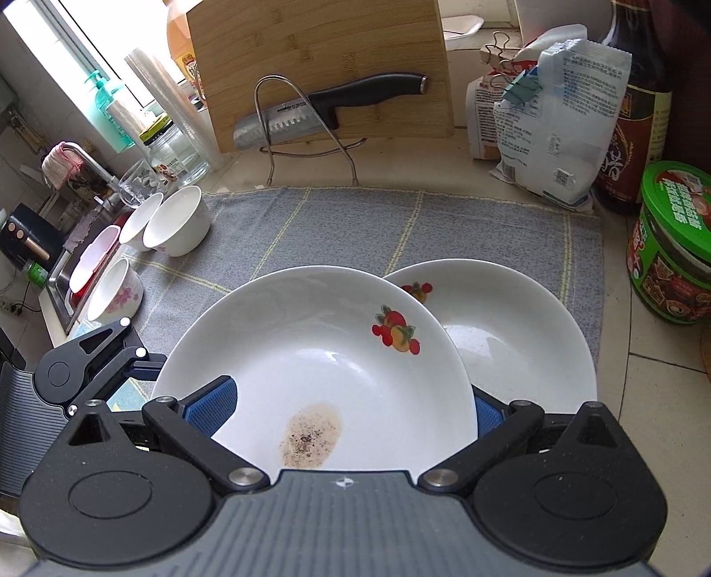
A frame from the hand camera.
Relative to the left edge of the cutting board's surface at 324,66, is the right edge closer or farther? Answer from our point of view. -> Closer.
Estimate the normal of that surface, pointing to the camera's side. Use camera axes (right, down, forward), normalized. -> (-0.52, 0.53, -0.66)
